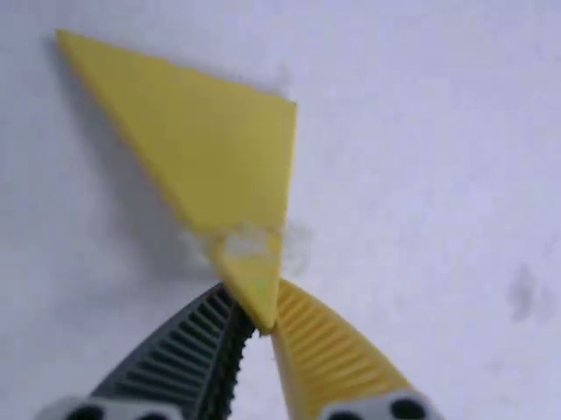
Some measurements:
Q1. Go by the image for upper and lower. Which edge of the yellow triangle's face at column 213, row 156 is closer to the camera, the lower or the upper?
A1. lower

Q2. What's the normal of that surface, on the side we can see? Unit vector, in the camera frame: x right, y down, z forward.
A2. [0.27, -0.17, -0.95]

